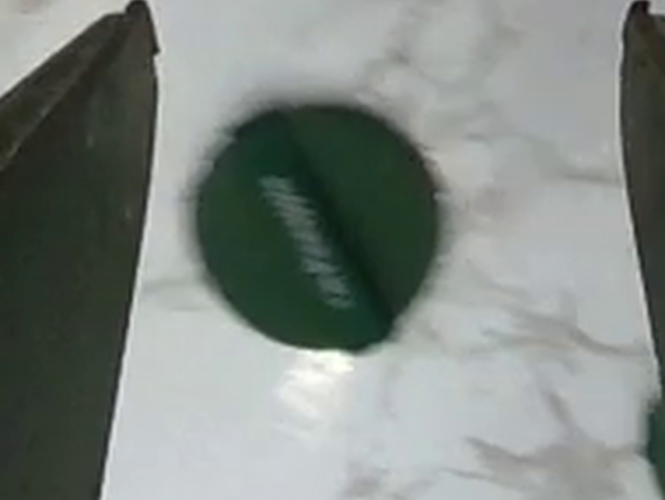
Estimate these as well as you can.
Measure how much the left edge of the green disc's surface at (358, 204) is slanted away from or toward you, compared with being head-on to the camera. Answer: 6 degrees toward me.
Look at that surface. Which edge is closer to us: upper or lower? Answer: The upper edge.
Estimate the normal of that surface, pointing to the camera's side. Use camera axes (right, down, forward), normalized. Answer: (0.09, 0.26, -0.96)
